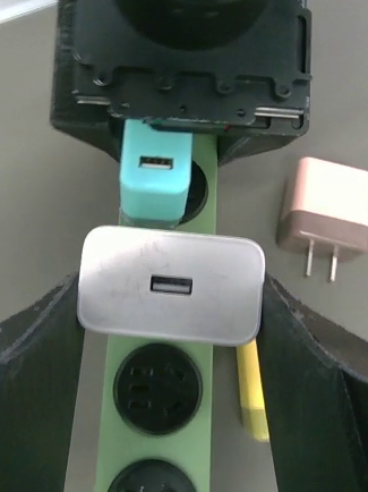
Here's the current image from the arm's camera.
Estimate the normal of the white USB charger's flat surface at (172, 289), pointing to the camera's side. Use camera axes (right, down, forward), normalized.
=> x=0.02, y=-0.12, z=-0.99
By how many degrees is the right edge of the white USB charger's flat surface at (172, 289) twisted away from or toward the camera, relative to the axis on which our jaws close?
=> 0 deg
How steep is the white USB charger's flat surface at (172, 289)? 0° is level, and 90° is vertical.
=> 10 deg
